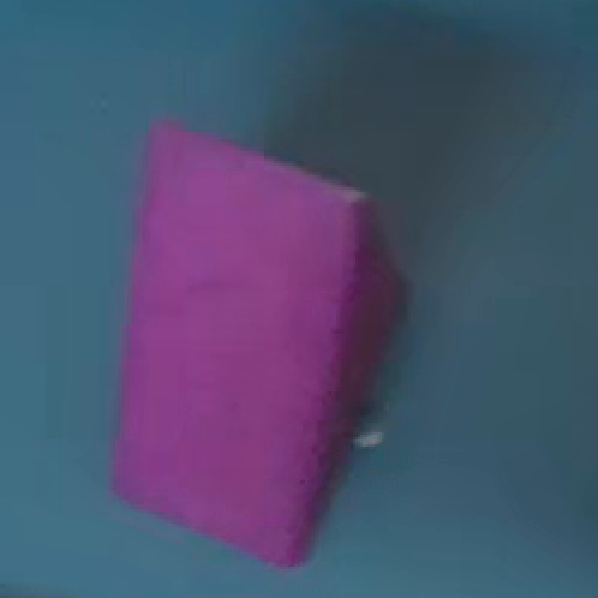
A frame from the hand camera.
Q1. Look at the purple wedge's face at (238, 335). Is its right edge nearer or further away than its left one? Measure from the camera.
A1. nearer

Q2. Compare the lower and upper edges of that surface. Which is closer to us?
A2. upper

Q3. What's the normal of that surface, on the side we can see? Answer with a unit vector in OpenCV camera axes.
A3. [-0.34, 0.43, -0.84]

